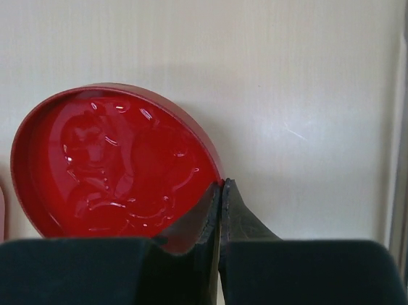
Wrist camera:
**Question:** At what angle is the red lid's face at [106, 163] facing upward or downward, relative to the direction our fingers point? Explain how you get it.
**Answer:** Normal (right, down, forward): (-0.15, 0.29, -0.94)
Fingers: (0.06, -0.77, 0.64)
Result: 33 deg upward

